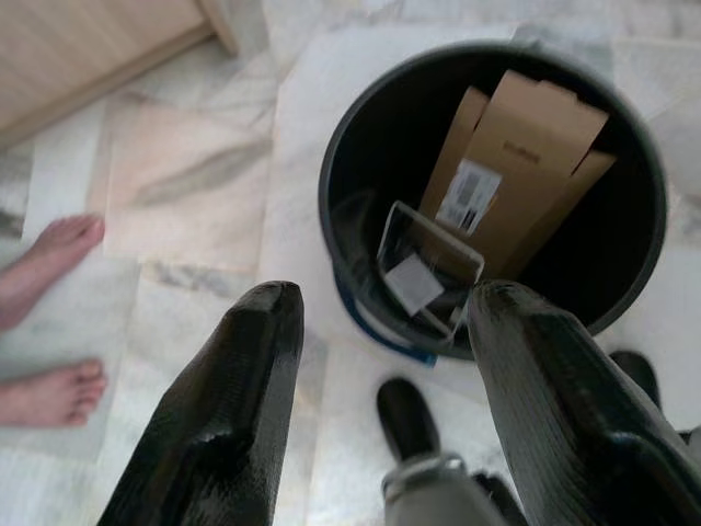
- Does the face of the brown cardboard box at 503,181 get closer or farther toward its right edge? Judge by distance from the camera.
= Closer
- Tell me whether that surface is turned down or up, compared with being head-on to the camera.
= Down
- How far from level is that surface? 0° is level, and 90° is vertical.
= 62°
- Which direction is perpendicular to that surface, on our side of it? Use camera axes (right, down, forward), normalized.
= x=-0.52, y=0.65, z=-0.55
